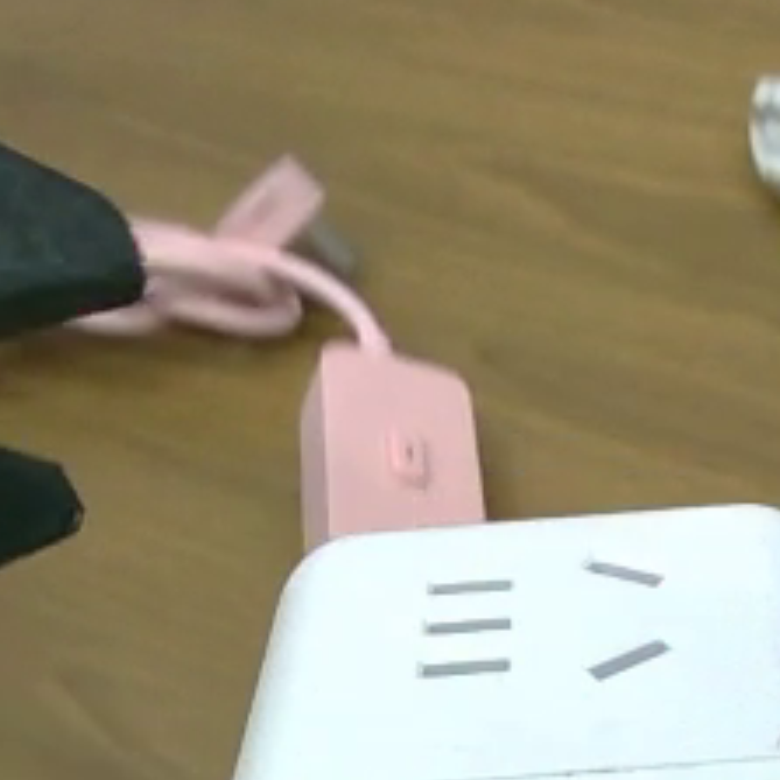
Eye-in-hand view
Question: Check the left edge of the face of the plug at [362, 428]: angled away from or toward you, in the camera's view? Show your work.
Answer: Normal (right, down, forward): x=0.28, y=-0.67, z=-0.69
Result: Toward

